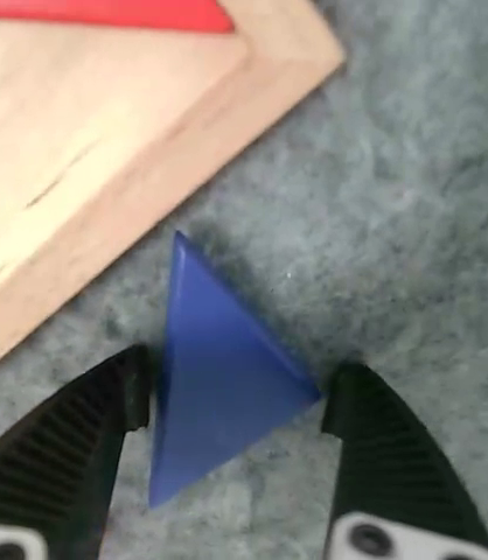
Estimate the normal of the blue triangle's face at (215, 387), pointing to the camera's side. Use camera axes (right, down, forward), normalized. x=0.09, y=0.41, z=-0.91
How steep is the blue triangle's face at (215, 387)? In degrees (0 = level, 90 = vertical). 2 degrees
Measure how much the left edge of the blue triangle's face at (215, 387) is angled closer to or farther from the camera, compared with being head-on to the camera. 3 degrees closer
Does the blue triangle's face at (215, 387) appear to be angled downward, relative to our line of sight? yep
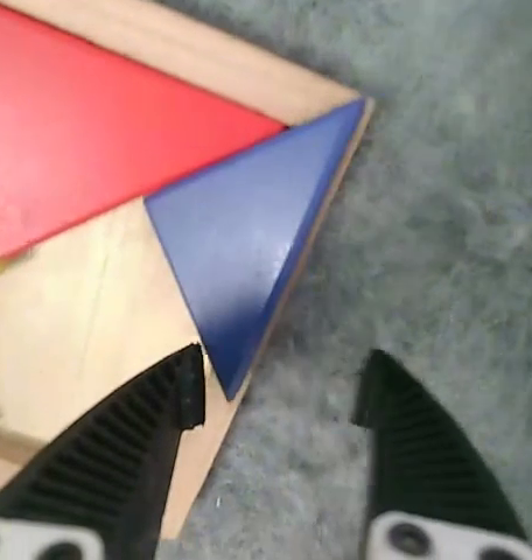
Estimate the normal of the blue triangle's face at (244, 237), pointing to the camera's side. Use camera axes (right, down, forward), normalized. x=-0.05, y=0.34, z=-0.94
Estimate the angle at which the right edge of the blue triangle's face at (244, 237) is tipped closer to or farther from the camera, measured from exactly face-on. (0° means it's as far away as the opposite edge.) 5 degrees closer
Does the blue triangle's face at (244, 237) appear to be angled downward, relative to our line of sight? yep
